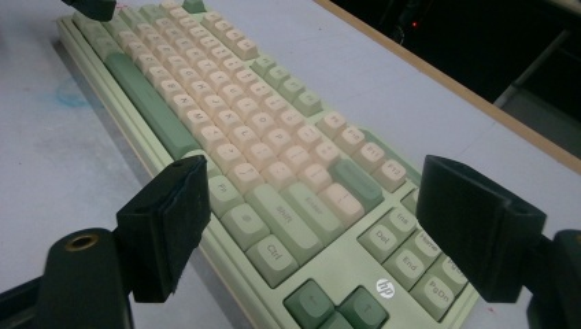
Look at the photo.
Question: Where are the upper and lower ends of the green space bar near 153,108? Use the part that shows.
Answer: 112,53 and 188,156

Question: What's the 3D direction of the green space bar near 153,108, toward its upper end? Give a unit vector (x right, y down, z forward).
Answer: x=-0.63, y=-0.66, z=0.41

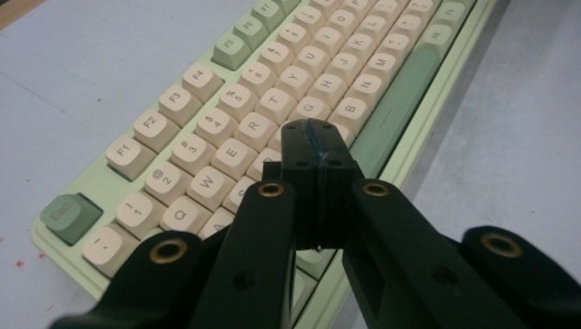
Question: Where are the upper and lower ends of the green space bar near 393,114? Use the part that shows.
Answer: 432,48 and 359,172

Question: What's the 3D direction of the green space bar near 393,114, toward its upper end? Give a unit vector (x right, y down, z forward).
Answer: x=0.54, y=-0.76, z=0.35

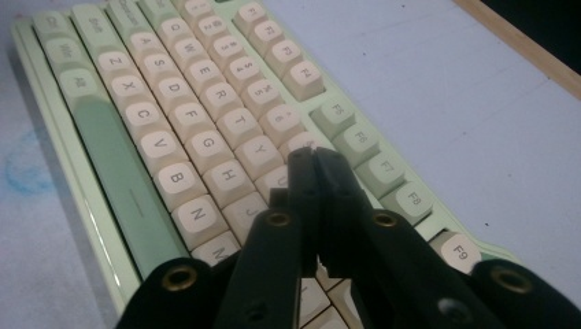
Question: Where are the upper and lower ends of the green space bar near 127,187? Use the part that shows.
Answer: 87,100 and 165,268

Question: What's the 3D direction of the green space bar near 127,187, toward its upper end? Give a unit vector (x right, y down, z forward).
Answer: x=-0.56, y=-0.76, z=0.35

